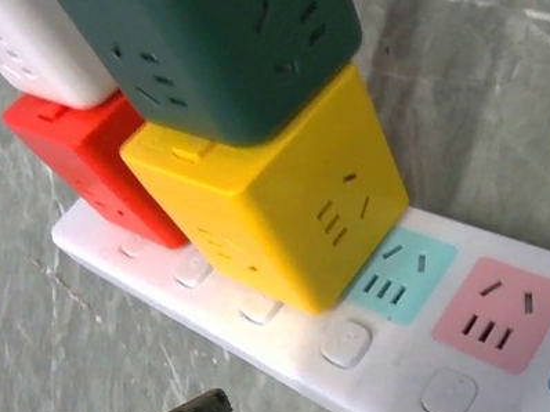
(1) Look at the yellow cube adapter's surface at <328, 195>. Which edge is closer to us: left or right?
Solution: Left.
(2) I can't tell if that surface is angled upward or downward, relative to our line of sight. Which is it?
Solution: Down.
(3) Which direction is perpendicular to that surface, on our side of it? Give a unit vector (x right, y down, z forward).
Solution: [0.64, 0.25, -0.73]
